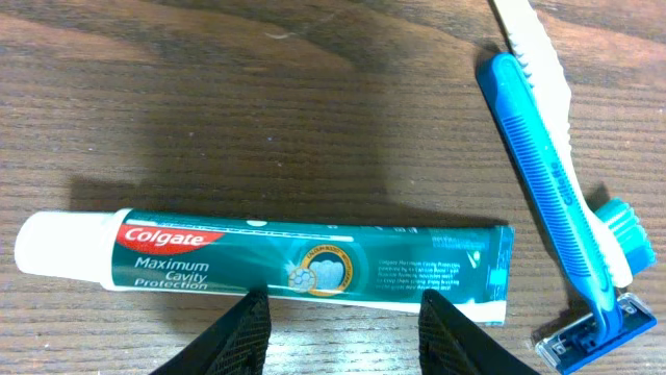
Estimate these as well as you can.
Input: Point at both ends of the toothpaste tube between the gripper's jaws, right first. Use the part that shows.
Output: (515, 275) and (16, 244)
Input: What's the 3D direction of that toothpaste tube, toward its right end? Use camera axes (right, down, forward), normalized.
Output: x=0.99, y=0.09, z=0.09
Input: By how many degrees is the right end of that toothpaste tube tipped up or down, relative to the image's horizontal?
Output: down by 4°
